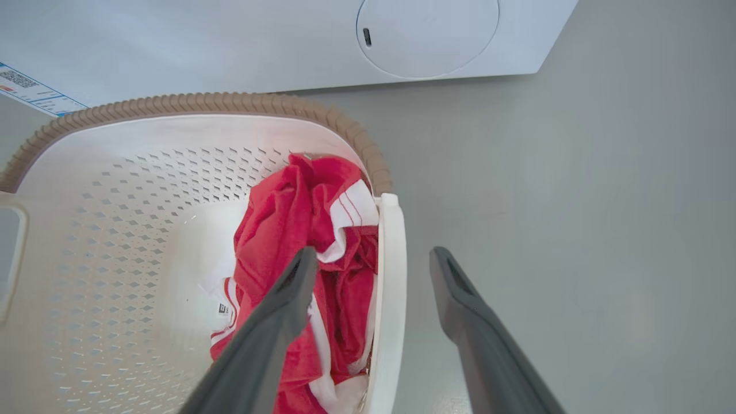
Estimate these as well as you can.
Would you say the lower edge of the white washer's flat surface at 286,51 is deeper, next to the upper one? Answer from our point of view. Yes
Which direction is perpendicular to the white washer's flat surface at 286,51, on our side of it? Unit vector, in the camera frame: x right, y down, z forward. [-0.06, 0.98, -0.16]
